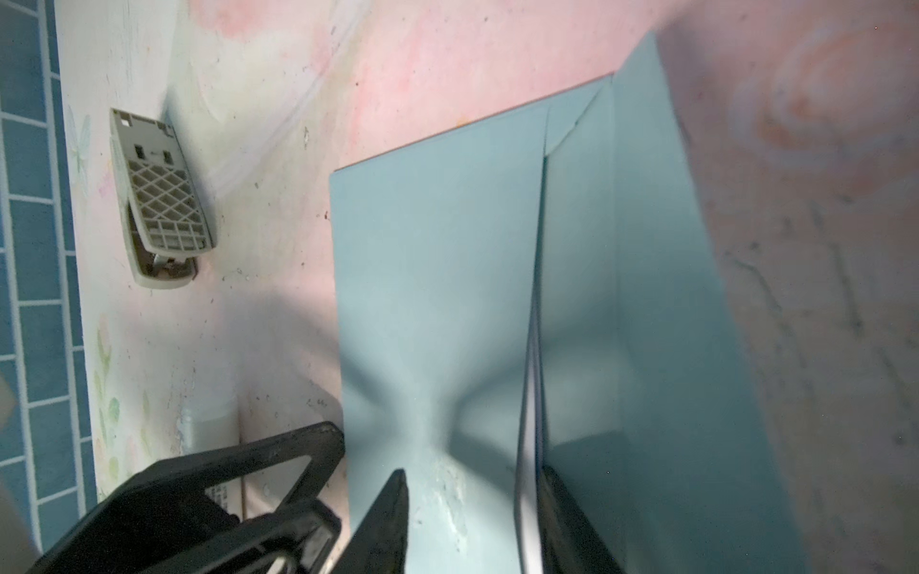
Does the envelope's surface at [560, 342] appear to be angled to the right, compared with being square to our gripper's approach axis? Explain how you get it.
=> Normal (right, down, forward): [-0.54, 0.03, -0.84]
Fingers: [0.01, -0.42, 0.91]
Result: no
